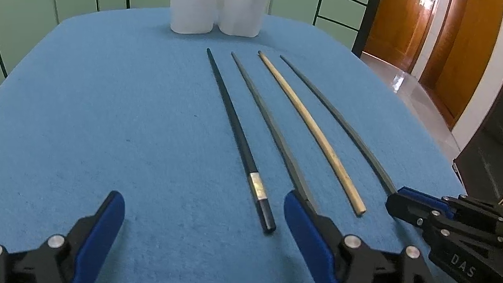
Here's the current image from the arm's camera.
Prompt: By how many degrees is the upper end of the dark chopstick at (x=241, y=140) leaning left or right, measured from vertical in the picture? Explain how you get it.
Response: Ends: upper (x=207, y=48); lower (x=270, y=233)
Result: 19 deg left

